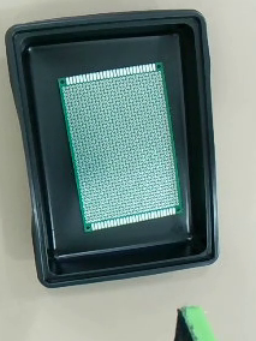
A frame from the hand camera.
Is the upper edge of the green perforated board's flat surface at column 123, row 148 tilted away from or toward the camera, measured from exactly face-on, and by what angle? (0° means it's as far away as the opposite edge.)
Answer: toward the camera by 8°
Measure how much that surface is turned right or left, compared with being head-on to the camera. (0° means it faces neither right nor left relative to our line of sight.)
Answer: right by 11°
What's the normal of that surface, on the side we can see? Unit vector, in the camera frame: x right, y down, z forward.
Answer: x=0.19, y=0.18, z=-0.96
